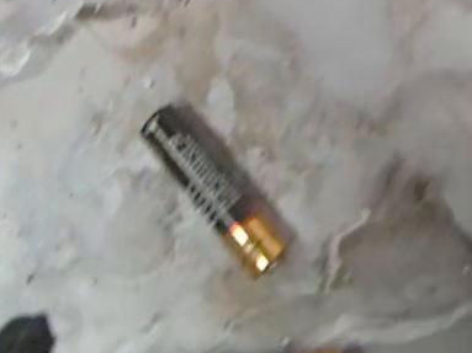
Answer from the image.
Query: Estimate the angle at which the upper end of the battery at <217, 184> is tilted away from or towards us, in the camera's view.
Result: 7 degrees away.
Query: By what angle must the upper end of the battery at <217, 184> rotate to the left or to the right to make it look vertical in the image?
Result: Turn it 37 degrees right.
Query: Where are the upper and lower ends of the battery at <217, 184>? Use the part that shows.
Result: <160, 108> and <276, 263>
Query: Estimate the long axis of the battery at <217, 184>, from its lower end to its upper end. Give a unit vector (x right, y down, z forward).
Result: (-0.64, -0.76, 0.12)
